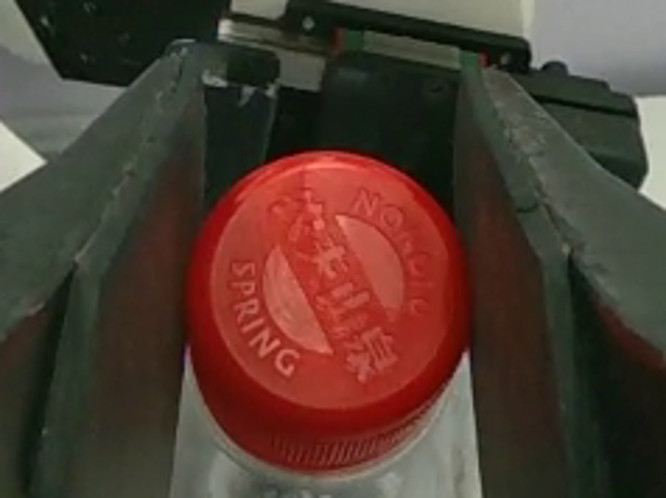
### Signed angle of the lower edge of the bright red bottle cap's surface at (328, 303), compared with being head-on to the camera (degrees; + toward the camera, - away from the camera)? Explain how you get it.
Normal (right, down, forward): (0.06, -0.35, -0.94)
Result: 18

